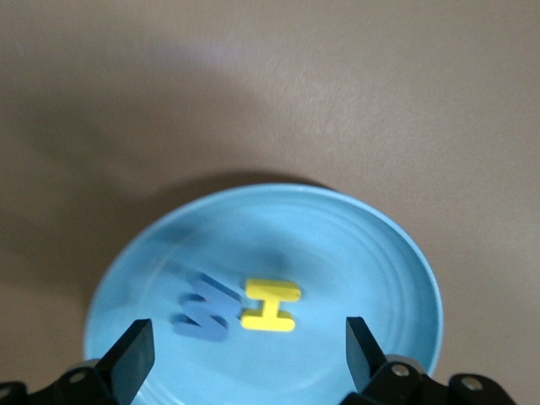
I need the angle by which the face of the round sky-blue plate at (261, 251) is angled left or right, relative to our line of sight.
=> 6 degrees right
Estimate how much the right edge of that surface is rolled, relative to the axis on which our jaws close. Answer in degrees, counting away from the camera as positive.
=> 7
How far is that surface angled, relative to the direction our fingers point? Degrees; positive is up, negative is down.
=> -12
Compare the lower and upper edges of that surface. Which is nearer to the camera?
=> upper
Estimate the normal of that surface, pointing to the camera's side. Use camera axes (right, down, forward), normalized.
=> x=0.12, y=0.31, z=-0.94
